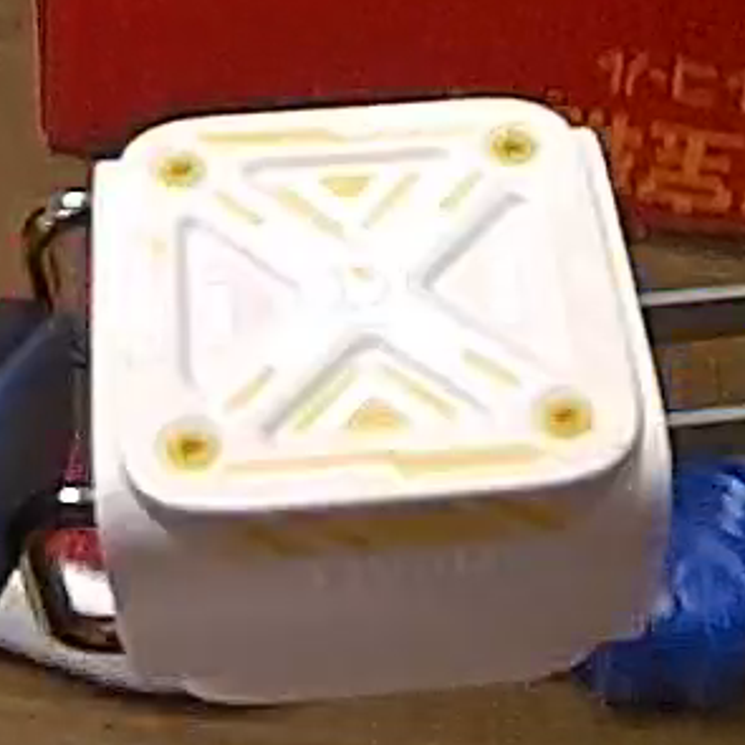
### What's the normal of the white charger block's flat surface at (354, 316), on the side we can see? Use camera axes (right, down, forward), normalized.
x=-0.01, y=-0.60, z=-0.80

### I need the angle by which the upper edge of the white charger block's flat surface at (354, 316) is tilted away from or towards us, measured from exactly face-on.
38 degrees away

